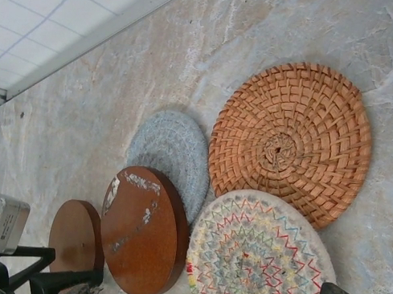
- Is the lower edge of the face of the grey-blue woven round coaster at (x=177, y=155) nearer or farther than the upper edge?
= Nearer.
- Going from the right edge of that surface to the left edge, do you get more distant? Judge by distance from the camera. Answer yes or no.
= Yes.
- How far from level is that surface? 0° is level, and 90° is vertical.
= 1 degree.
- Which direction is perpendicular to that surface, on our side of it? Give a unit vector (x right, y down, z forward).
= [-0.67, -0.16, -0.72]
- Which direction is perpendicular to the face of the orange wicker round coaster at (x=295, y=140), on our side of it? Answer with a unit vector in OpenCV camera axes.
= [-0.68, -0.17, -0.71]
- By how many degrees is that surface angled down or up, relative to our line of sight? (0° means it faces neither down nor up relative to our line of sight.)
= 12 degrees up.
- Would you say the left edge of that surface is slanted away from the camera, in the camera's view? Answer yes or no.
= Yes.
